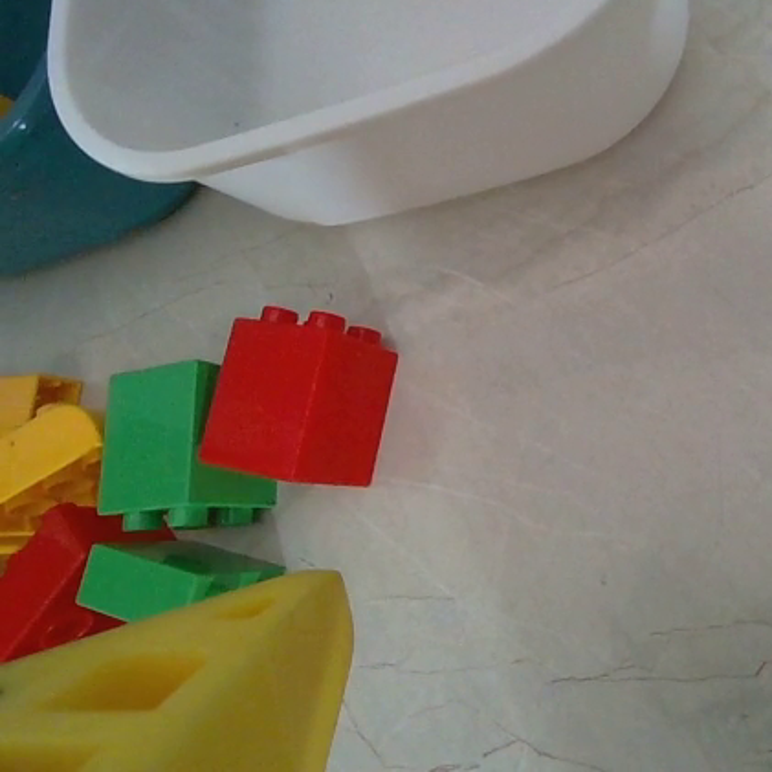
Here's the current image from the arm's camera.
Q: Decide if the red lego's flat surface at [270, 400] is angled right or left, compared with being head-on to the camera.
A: left
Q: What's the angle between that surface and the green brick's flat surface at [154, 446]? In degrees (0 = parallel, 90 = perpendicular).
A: 1 degree
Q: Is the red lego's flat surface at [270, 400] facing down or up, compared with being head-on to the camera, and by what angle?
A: 12 degrees up
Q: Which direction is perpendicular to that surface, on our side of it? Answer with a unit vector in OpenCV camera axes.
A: x=-0.54, y=-0.17, z=-0.82
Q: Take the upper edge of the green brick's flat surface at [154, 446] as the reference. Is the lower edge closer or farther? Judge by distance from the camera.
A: closer
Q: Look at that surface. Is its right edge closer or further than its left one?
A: closer
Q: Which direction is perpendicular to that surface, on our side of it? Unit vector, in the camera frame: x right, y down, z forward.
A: x=-0.55, y=-0.16, z=-0.82
